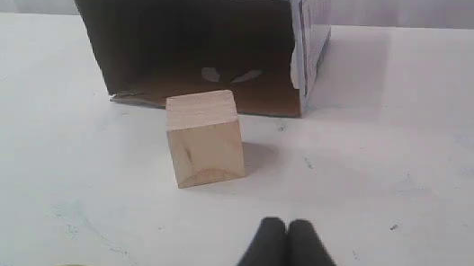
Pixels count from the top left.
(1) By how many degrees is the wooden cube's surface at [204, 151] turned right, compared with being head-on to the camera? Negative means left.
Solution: 4
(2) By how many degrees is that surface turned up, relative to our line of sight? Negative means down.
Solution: -34
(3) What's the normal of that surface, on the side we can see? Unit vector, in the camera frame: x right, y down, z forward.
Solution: [0.11, 0.53, -0.84]
